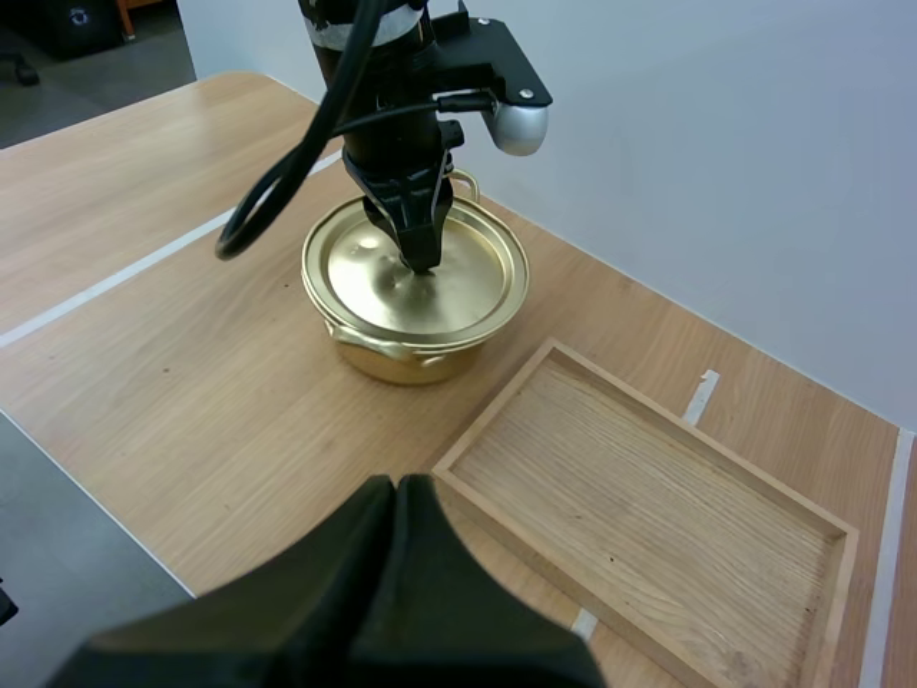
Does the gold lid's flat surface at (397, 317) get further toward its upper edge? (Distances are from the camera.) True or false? true
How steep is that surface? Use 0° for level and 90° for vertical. 2 degrees
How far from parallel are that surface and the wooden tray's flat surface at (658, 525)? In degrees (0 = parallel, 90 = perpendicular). 1 degree
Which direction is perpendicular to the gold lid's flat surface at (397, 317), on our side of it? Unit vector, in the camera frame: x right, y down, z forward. (0.13, -0.62, -0.78)
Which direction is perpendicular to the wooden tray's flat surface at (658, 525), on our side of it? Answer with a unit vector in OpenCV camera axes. (0.14, -0.63, -0.77)
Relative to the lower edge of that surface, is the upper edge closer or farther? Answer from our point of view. farther
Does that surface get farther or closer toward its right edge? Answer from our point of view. farther
